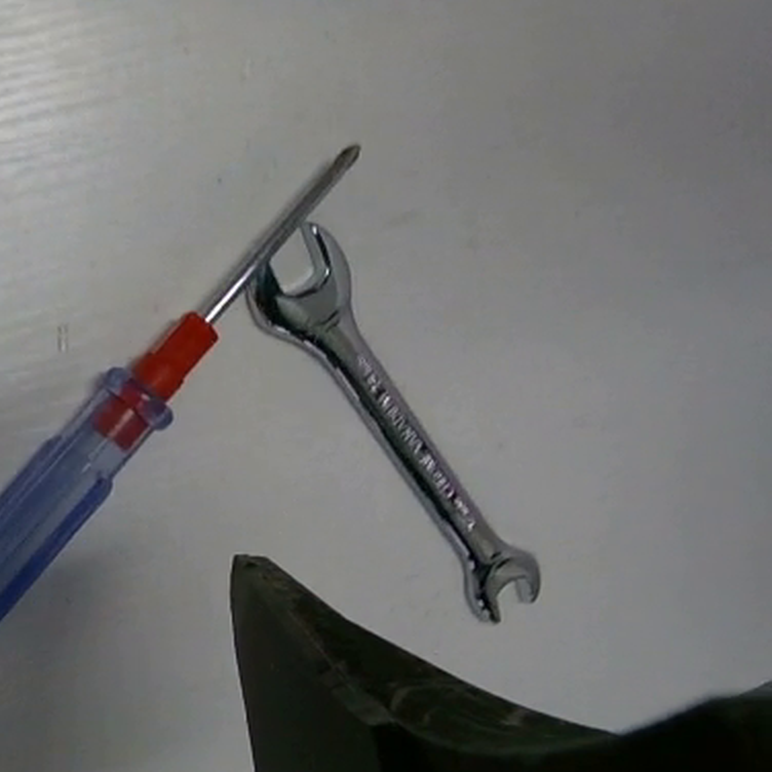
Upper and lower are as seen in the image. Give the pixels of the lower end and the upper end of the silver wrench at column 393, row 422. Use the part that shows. column 520, row 609 and column 272, row 248
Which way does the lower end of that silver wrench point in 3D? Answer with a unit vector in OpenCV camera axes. (0.49, 0.74, 0.46)
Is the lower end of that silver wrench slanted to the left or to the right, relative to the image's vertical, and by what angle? 35 degrees to the right.
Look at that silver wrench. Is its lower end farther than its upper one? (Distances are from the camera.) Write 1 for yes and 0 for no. 1
